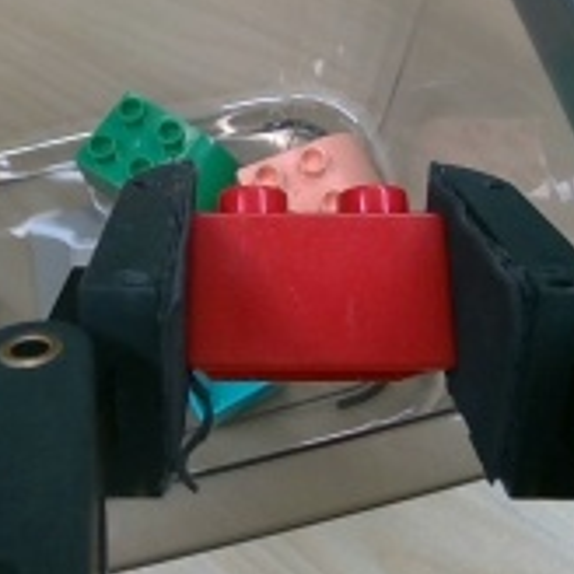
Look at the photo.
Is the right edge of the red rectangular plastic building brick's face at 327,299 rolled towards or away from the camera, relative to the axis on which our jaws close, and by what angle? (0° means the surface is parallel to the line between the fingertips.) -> 0 degrees
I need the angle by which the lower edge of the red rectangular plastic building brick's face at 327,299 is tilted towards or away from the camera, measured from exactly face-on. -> 12 degrees towards
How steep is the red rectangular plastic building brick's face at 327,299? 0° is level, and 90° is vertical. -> 6 degrees
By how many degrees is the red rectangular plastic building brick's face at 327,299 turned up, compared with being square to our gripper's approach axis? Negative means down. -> 38
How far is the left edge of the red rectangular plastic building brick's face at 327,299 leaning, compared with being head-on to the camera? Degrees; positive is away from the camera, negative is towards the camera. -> -7
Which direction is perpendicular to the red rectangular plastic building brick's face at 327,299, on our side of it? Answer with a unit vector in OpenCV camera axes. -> [0.06, -0.21, -0.97]
